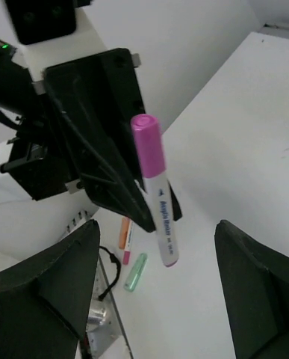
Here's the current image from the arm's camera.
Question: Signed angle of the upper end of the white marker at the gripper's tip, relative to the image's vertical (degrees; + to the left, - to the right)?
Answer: 10

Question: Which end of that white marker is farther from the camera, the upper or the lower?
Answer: lower

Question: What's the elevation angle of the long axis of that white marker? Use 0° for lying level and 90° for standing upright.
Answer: 55 degrees

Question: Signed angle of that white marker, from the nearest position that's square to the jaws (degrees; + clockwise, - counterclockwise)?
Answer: -7

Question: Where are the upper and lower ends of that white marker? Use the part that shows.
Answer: (144, 114) and (172, 266)

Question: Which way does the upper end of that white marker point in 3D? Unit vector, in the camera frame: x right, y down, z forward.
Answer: x=-0.16, y=-0.73, z=-0.67

